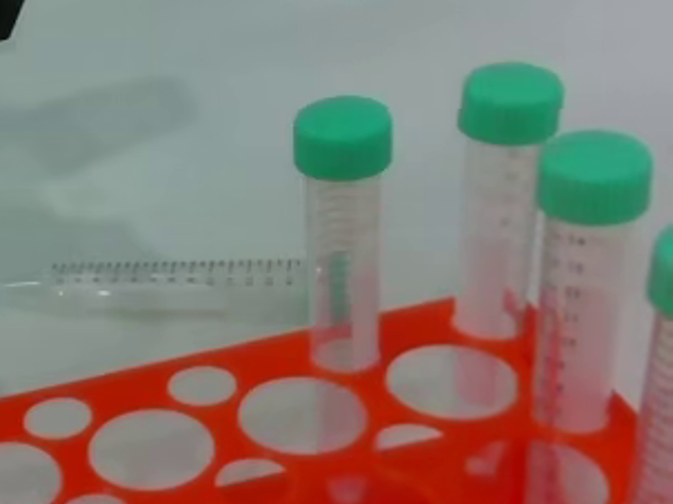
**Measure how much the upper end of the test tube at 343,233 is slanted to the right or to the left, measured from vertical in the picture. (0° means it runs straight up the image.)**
0 deg

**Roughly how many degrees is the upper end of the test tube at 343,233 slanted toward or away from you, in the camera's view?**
38 deg toward me

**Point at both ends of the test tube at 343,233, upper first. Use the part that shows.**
344,96 and 343,371

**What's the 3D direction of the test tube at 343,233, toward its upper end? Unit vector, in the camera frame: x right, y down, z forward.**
(0.00, -0.78, -0.62)

